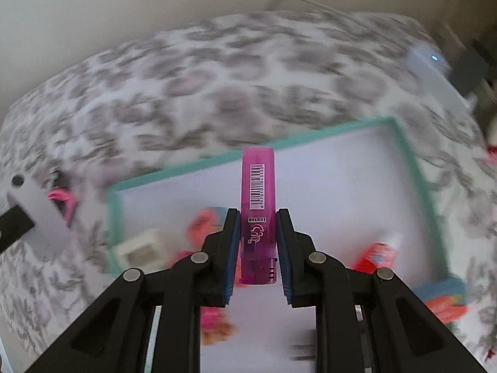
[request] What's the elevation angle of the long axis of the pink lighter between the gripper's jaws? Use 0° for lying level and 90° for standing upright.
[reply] 3°.
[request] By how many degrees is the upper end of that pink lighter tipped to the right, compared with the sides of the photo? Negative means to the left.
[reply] -1
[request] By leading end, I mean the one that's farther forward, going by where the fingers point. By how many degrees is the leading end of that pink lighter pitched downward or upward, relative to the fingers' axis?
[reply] 54° up.
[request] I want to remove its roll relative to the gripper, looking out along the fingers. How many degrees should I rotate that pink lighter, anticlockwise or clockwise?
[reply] Turn it 1° clockwise.
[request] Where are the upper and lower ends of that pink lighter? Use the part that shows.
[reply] (x=257, y=147) and (x=259, y=284)
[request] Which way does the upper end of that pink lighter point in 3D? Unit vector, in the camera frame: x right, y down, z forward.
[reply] x=0.00, y=-0.97, z=0.23
